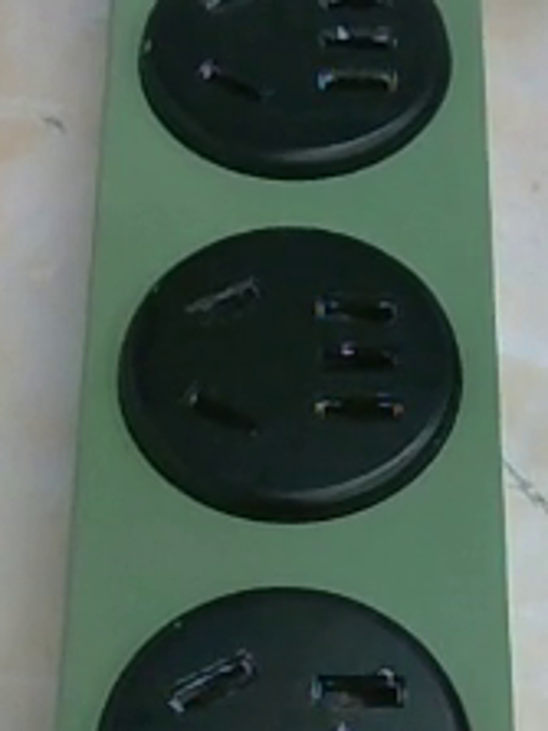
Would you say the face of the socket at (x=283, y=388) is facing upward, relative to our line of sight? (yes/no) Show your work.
Normal (right, down, forward): (0.01, -0.60, -0.80)
Result: yes
